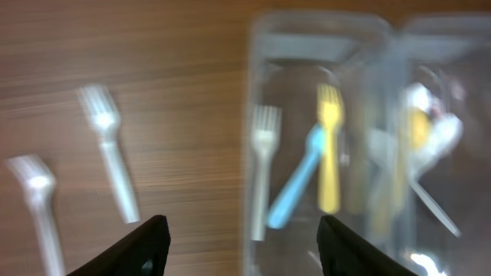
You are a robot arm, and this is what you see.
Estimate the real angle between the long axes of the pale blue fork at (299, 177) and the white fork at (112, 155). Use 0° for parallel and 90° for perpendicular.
45 degrees
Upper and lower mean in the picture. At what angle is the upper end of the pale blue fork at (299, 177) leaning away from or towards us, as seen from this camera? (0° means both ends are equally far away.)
0 degrees
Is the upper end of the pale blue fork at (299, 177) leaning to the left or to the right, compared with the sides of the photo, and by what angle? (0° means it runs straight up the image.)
Right by 28 degrees
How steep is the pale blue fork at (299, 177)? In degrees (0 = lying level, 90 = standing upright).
0 degrees
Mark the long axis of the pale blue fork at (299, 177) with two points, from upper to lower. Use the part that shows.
(326, 127) and (273, 228)
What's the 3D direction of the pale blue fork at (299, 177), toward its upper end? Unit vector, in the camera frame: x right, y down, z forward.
[0.47, -0.88, 0.04]
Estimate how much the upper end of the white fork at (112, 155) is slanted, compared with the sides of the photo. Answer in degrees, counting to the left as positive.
16
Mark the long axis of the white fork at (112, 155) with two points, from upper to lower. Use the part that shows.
(93, 85) and (132, 223)
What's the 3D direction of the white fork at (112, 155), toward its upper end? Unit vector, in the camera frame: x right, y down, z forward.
[-0.29, -0.96, 0.04]
